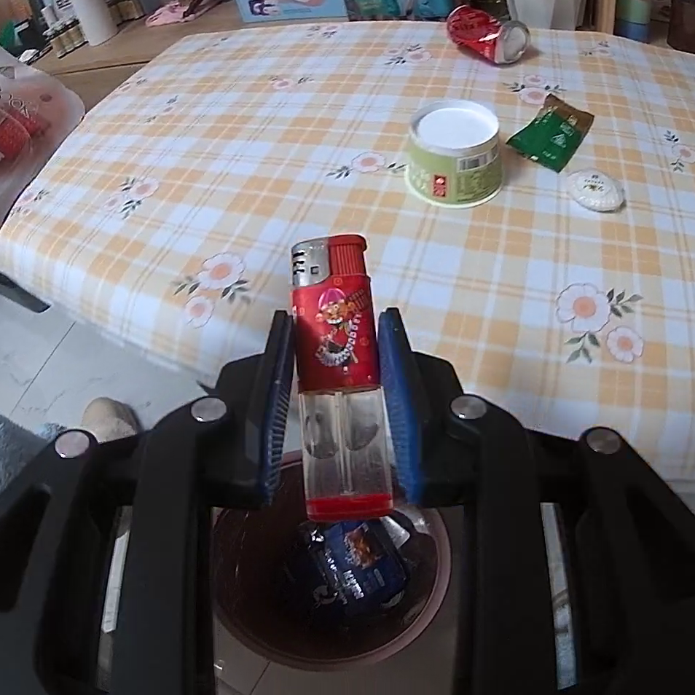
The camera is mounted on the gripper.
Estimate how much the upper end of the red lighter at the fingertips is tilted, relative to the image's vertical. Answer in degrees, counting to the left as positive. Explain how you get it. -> Ends: upper (323, 236); lower (357, 519)
Result: 7
